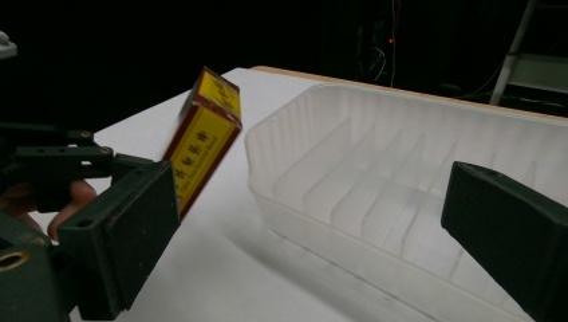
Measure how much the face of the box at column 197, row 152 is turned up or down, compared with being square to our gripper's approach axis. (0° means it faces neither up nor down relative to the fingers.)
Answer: down by 13 deg
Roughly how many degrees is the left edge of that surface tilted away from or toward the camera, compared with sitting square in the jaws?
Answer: toward by 7 deg
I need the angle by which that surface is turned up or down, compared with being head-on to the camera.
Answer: down by 29 deg
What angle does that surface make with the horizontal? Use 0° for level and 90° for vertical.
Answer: 85 deg
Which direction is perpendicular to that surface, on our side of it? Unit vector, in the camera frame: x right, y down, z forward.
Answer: x=0.12, y=0.51, z=-0.85
